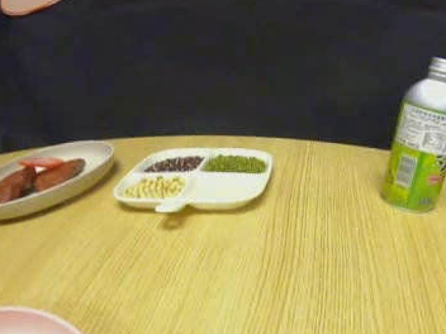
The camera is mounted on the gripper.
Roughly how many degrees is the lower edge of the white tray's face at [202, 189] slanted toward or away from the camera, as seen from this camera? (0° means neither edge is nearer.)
64 degrees toward.
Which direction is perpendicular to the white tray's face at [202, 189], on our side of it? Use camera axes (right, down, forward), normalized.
[-0.06, -0.92, -0.38]
